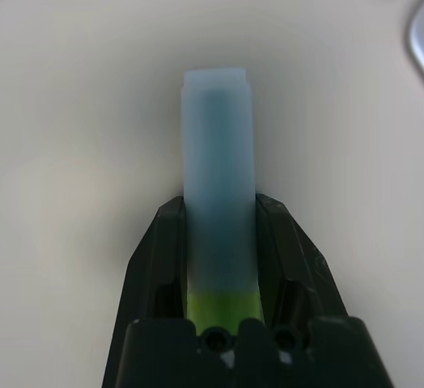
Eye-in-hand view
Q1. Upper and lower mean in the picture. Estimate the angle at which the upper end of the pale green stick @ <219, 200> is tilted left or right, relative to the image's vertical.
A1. left by 2°

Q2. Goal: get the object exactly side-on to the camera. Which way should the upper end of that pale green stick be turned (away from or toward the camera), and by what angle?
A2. turn it away from the camera by 1°

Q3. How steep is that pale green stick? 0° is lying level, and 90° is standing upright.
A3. 0°

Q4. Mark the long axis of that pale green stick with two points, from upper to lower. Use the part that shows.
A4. <215, 69> and <222, 333>

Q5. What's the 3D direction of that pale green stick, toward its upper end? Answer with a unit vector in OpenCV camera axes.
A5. (-0.03, -1.00, 0.00)

